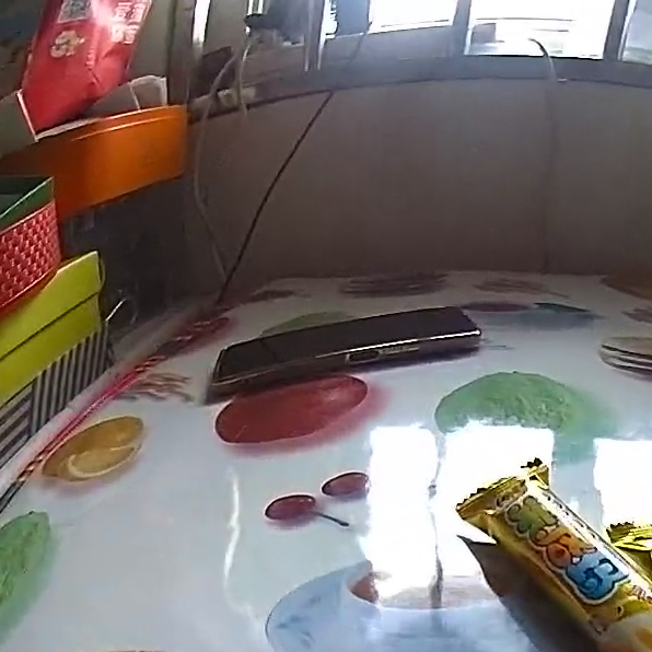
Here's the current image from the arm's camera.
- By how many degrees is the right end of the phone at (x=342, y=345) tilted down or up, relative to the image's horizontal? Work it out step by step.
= Ends: right (x=481, y=324); left (x=205, y=379)
Result: up by 11°
